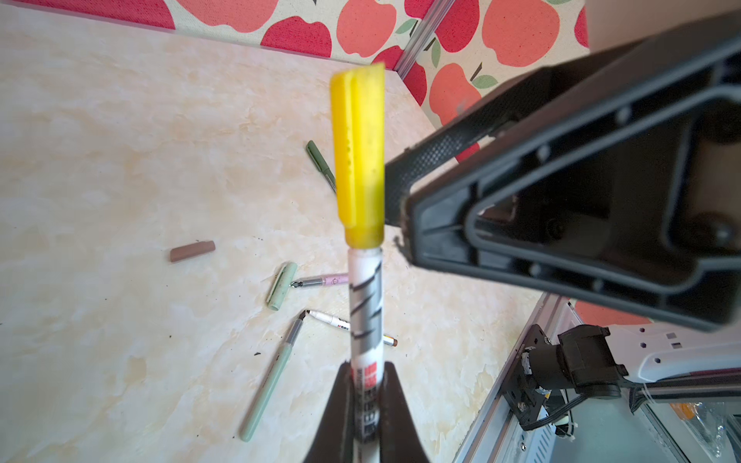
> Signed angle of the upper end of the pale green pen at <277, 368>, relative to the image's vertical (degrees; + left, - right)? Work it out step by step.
Ends: upper <304, 310>; lower <242, 440>
Result: -25
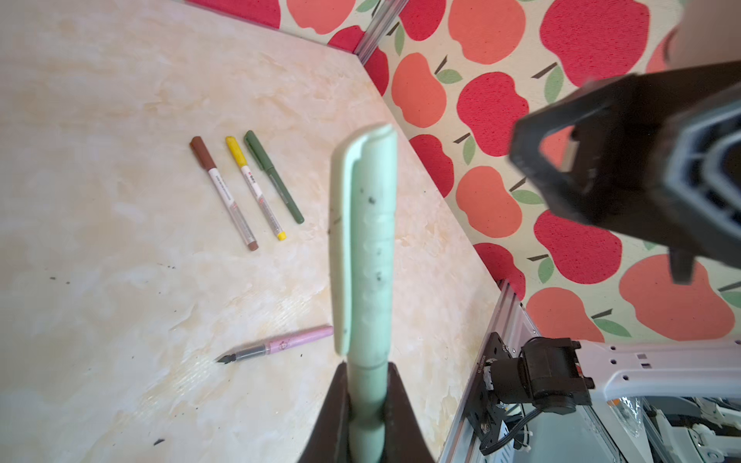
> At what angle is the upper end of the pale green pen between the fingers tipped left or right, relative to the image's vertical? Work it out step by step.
Ends: upper <359, 124>; lower <368, 462>
Result: left by 2°
